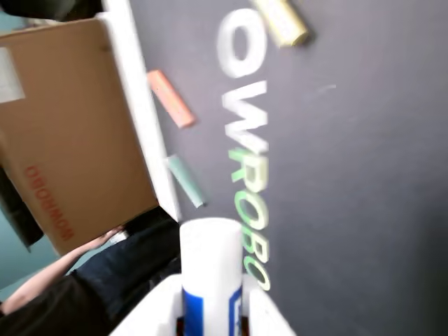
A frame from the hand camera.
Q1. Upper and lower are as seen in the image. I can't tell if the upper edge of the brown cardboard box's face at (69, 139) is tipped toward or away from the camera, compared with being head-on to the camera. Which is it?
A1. toward

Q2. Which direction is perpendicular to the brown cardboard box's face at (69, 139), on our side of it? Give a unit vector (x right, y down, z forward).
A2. (0.62, 0.29, -0.73)

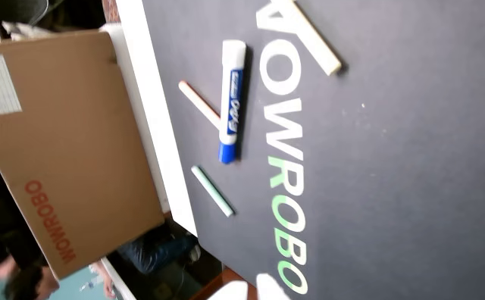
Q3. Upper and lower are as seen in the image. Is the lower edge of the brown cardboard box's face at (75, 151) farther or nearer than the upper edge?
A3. farther

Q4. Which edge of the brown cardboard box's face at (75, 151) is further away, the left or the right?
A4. right

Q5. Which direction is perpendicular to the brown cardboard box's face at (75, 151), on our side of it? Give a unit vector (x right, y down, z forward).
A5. (0.70, 0.18, -0.69)

